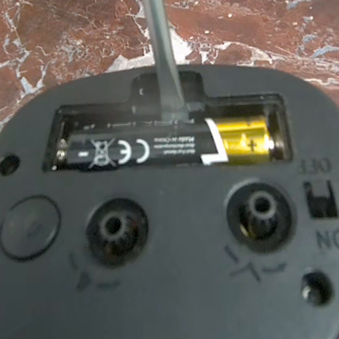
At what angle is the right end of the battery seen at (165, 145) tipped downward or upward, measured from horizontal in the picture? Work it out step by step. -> Ends: right (276, 138); left (52, 151)
Result: 3° up.
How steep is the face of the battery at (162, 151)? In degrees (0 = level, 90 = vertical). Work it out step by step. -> Normal (right, down, forward): x=-0.06, y=-0.39, z=-0.92
Up: x=-0.11, y=-0.45, z=-0.88
Result: 5°.
